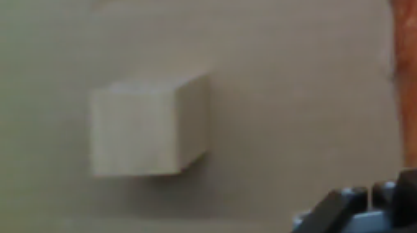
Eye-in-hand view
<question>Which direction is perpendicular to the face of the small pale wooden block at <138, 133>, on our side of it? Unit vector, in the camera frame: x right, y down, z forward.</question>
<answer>(-0.31, 0.25, -0.92)</answer>
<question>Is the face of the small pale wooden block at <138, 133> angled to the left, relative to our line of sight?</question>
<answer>yes</answer>
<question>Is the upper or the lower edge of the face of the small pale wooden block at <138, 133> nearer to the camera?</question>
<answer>upper</answer>
